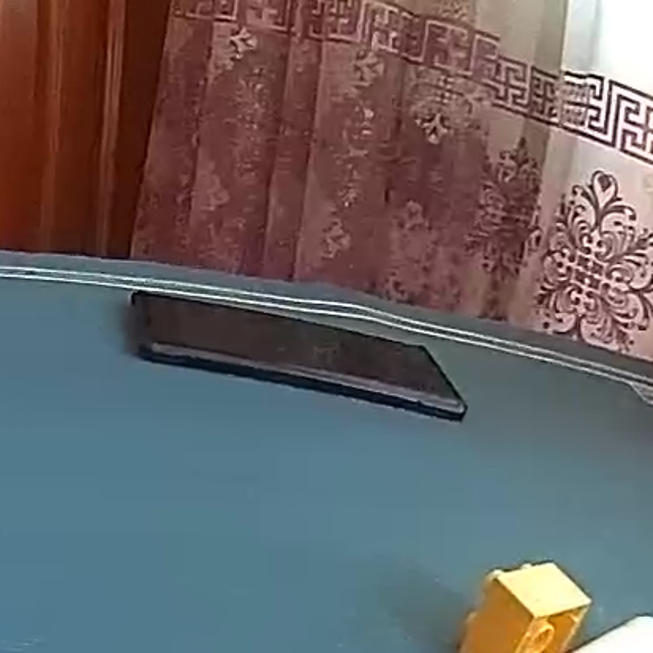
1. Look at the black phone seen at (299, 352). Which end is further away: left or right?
right
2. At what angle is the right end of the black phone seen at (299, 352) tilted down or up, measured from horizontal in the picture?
down by 12 degrees
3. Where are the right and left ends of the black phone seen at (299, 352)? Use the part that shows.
(468, 392) and (127, 321)
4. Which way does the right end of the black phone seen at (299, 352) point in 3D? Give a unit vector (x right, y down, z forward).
(0.95, 0.17, 0.27)
